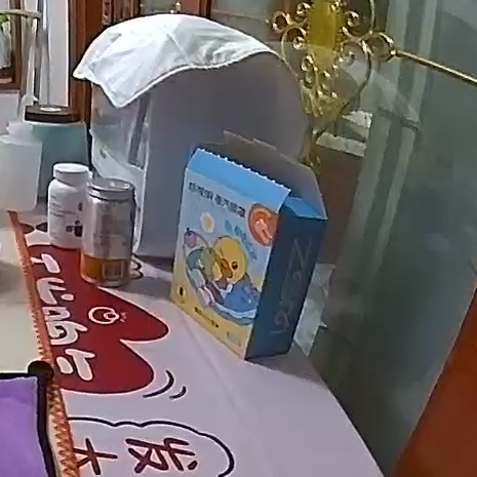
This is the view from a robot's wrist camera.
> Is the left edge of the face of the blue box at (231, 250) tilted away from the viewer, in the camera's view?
yep
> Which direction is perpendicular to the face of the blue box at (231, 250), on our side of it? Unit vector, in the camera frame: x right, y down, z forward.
x=-0.72, y=0.06, z=-0.70
